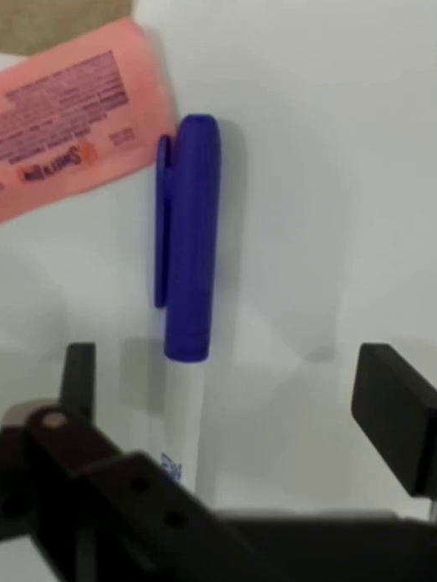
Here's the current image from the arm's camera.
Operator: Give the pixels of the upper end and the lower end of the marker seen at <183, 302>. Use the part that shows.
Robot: <187, 115> and <179, 489>
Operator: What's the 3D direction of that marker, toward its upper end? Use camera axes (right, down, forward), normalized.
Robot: [0.04, -0.94, -0.33]
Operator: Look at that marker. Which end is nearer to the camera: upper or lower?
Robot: upper
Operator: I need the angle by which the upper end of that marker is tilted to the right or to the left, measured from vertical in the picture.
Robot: right by 1 deg
